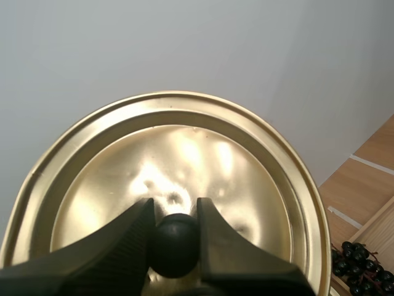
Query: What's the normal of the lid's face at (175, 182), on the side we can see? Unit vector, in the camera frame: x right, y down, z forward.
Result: (0.04, -0.19, -0.98)
